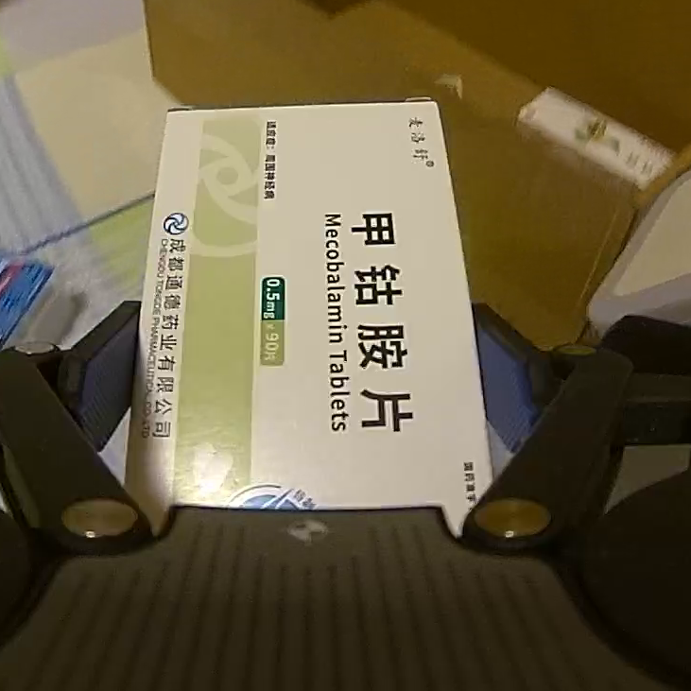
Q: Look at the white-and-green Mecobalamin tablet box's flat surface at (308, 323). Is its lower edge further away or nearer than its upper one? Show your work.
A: Normal (right, down, forward): x=0.01, y=-0.40, z=-0.92
Result: nearer
